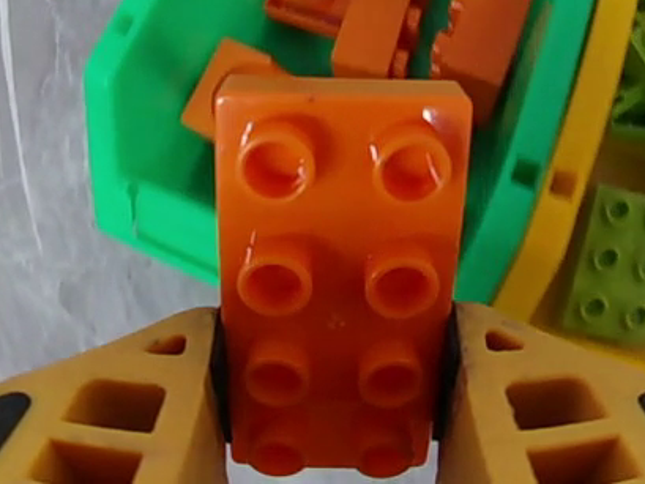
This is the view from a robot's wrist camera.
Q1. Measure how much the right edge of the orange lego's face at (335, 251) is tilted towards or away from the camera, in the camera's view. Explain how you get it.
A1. Normal (right, down, forward): x=0.00, y=0.36, z=-0.93
Result: 1 degree away

